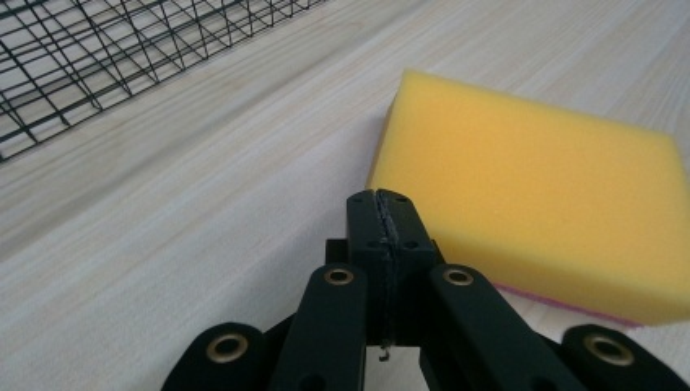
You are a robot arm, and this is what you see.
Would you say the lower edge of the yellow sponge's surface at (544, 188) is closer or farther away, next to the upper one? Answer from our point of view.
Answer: Closer
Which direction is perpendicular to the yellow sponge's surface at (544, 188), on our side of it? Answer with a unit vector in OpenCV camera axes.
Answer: x=0.06, y=-0.49, z=-0.87
